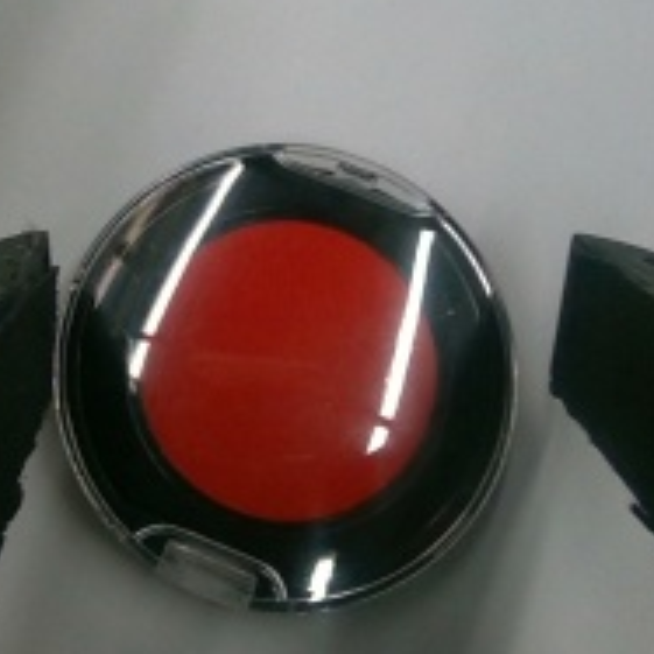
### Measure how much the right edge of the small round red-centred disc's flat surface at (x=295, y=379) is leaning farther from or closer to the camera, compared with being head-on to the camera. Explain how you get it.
Normal (right, down, forward): (0.13, -0.13, -0.98)
Result: farther by 5°

